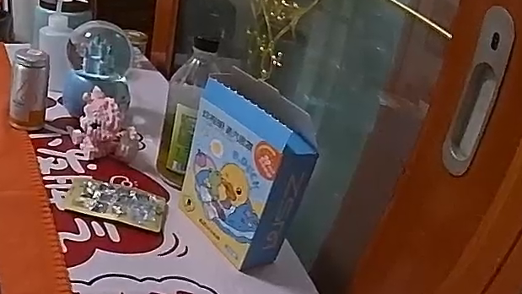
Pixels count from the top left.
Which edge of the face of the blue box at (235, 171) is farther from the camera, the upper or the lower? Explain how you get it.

Normal (right, down, forward): (-0.64, 0.10, -0.76)
Result: lower

